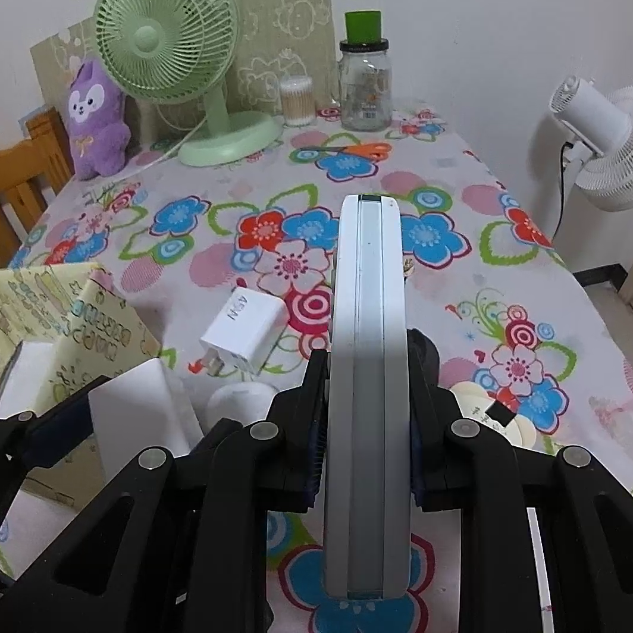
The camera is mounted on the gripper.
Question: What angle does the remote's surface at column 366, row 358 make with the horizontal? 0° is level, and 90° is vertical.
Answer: 12°

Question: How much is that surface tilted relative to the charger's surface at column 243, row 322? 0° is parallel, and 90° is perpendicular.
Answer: 11°

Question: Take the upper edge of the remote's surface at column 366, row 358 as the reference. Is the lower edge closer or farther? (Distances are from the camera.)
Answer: closer

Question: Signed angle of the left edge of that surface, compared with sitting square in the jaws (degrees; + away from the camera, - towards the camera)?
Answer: 0

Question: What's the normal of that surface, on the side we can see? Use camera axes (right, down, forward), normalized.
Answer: (-0.10, -0.45, -0.89)

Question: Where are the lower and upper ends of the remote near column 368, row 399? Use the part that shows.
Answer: column 365, row 600 and column 369, row 194

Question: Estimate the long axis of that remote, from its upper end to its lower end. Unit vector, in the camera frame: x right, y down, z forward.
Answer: (-0.08, 0.89, -0.46)

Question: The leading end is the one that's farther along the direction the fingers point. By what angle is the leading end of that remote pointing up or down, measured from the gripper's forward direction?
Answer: up by 40°

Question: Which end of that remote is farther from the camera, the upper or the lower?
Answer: upper

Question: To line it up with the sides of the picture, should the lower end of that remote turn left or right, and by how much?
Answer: turn it right by 1°

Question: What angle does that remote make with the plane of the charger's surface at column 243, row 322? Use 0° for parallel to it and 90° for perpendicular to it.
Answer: 10°

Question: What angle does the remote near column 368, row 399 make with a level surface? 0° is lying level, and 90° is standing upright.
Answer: 10°

